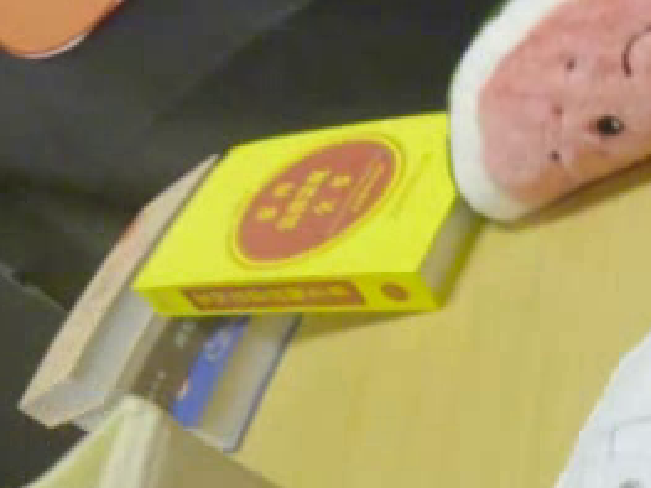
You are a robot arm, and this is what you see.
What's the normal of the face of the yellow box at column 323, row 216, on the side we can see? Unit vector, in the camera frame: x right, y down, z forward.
[-0.48, -0.65, -0.59]
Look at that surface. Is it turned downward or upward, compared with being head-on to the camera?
up
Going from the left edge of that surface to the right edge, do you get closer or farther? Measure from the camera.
closer
